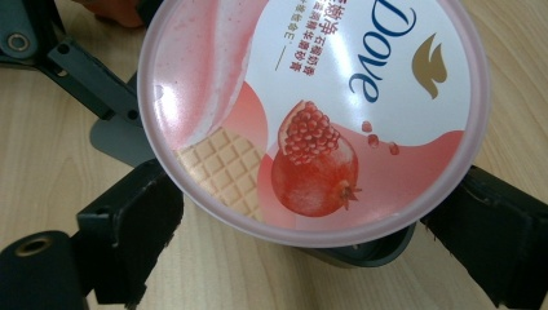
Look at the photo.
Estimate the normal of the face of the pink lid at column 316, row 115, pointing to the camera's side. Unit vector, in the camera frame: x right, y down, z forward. [-0.02, -0.21, -0.98]
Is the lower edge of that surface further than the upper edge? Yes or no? No
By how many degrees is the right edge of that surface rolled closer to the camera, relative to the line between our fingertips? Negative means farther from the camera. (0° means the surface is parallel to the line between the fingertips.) 2
